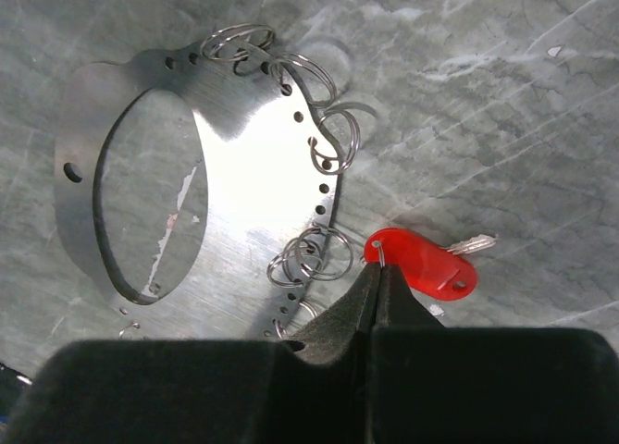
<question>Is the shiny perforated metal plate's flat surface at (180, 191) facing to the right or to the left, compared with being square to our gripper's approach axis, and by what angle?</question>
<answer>11 degrees to the left</answer>
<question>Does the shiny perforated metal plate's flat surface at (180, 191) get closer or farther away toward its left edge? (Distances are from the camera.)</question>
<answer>farther away</answer>
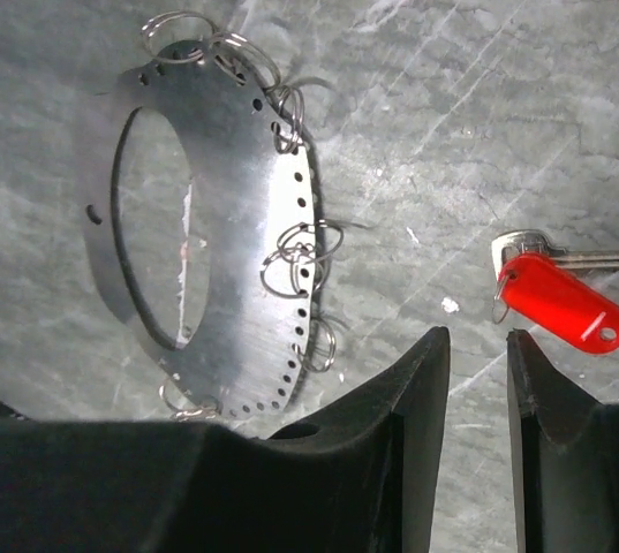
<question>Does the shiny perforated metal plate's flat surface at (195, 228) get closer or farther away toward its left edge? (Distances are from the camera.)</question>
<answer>farther away</answer>
